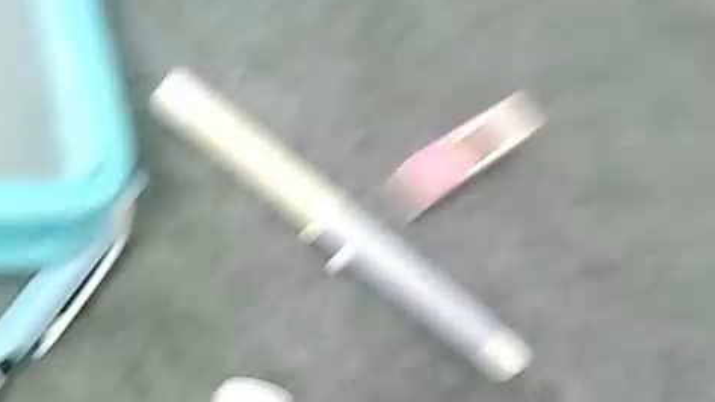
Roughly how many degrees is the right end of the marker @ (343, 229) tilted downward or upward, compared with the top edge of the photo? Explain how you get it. Ends: right (521, 371); left (161, 82)
Result: 39° down
